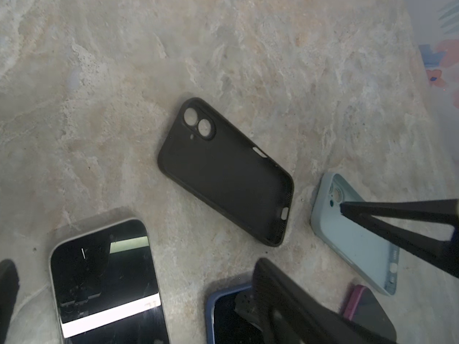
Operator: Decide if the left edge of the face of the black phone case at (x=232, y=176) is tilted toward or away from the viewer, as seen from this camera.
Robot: toward the viewer
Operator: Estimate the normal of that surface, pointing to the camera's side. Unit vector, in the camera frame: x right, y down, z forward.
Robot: x=0.70, y=-0.07, z=-0.72
